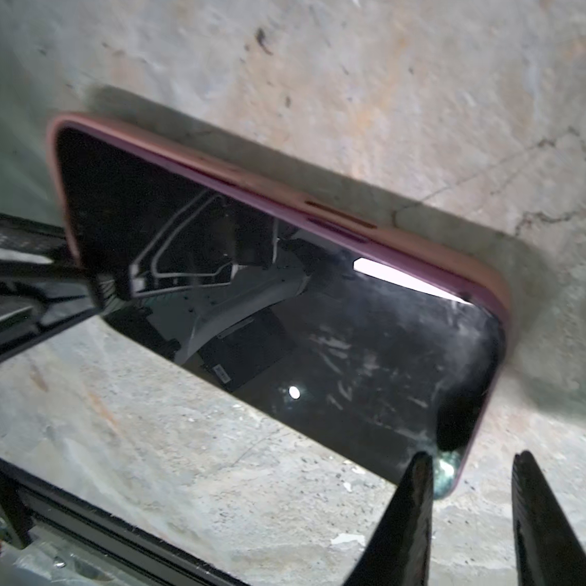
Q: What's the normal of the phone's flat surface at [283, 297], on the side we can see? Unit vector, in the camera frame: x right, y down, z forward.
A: [-0.64, 0.39, -0.66]
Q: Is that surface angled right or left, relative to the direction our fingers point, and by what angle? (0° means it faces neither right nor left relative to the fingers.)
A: Left by 16°.
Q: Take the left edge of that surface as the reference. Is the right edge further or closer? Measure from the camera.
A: Closer.
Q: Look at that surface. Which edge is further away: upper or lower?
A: Lower.
